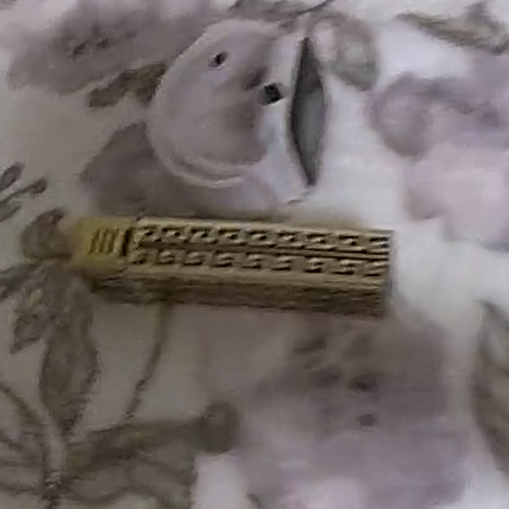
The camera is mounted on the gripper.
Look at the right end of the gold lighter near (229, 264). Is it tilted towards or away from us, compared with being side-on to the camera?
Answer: towards
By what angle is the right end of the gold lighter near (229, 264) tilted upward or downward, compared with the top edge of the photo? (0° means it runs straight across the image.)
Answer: down by 5 deg
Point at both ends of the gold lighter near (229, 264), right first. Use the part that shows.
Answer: (390, 281) and (68, 252)
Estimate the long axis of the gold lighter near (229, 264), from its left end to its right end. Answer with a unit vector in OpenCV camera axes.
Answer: (0.97, 0.10, -0.23)
